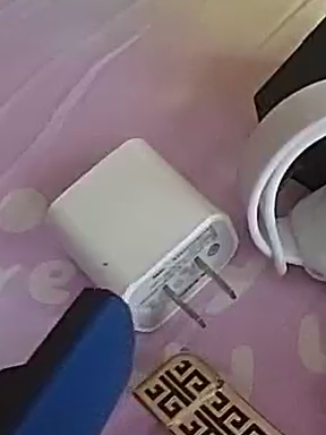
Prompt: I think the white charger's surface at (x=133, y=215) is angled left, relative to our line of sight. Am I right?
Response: yes

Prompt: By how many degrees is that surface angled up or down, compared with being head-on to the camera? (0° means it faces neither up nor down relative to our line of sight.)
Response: up by 34°

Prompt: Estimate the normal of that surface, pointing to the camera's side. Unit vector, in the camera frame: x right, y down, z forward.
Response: [-0.26, -0.53, -0.80]

